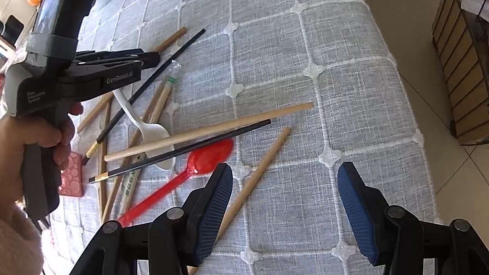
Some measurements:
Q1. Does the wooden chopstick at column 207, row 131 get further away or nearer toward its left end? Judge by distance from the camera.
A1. further away

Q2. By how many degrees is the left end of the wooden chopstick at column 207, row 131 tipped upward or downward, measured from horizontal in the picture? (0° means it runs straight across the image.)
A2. 15° down

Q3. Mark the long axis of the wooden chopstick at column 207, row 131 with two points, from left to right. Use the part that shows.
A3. column 104, row 158 and column 313, row 103

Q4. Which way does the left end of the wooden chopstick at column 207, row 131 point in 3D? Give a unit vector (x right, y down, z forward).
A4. (-0.92, 0.23, 0.30)

